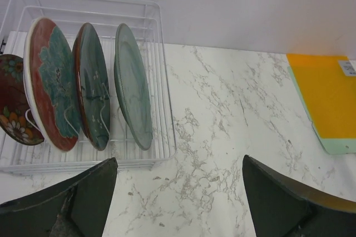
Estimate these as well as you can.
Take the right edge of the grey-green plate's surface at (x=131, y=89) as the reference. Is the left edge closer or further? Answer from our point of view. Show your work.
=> Normal (right, down, forward): [0.99, -0.16, -0.04]
Result: Closer
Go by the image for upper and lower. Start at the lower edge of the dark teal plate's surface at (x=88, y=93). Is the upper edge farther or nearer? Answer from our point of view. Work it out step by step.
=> Normal (right, down, forward): [0.98, -0.09, 0.15]
Result: Farther
